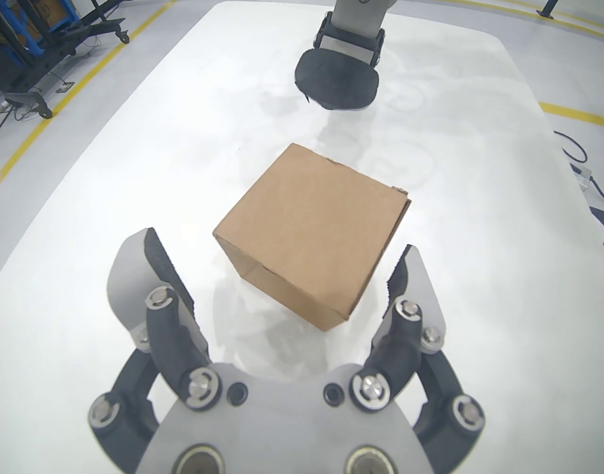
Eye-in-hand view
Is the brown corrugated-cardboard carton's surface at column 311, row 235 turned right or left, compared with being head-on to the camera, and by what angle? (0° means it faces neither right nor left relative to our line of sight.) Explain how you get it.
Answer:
Normal (right, down, forward): x=0.05, y=-0.44, z=-0.90
Result: Right by 6°
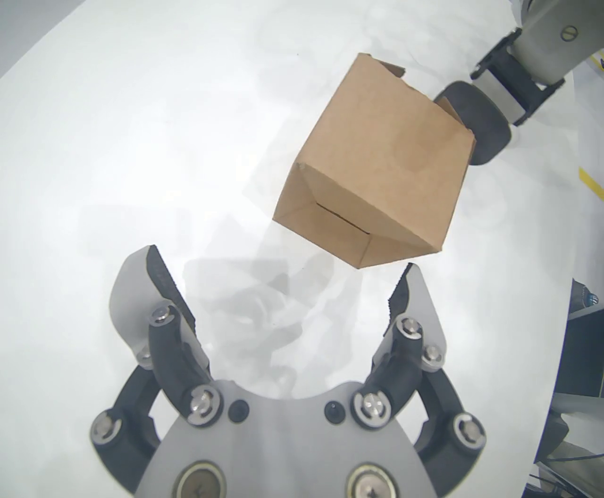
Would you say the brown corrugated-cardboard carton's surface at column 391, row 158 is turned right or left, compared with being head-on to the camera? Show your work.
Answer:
Normal (right, down, forward): x=0.25, y=-0.16, z=-0.95
Result: Right
